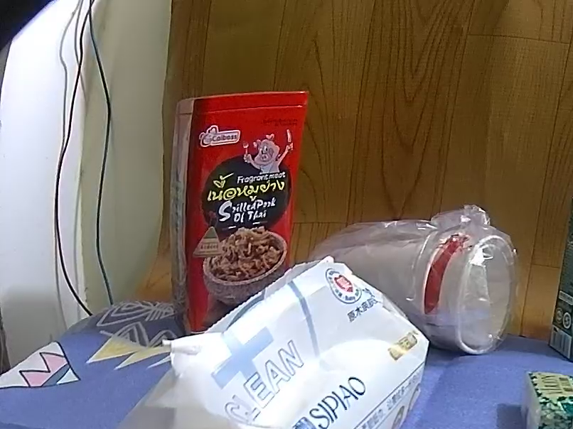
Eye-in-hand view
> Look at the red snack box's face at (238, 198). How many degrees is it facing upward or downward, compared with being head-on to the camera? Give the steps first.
Normal (right, down, forward): (0.36, 0.18, -0.91)
Result: Down by 9°
